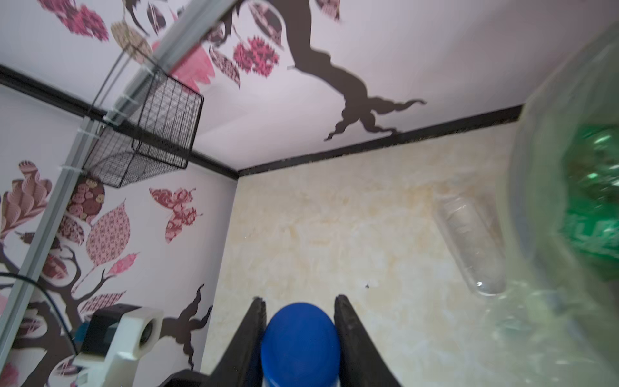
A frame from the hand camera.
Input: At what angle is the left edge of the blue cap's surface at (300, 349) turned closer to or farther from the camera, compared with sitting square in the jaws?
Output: 3° farther from the camera
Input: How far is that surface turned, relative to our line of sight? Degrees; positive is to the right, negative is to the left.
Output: -3
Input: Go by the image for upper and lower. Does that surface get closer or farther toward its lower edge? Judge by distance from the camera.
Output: closer
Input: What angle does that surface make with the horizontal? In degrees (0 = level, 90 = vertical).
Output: 43°
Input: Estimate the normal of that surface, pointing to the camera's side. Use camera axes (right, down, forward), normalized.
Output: (-0.02, -0.74, -0.67)
